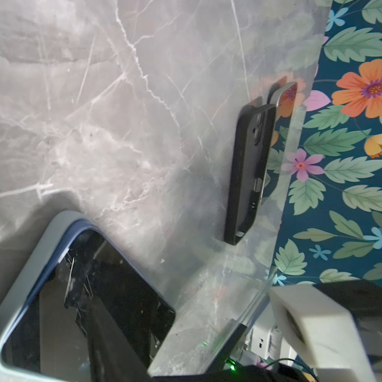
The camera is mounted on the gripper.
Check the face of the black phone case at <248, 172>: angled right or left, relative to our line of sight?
right
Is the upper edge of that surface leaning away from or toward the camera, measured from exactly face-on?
toward
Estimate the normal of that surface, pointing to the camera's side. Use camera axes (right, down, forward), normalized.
[0.89, 0.24, -0.38]
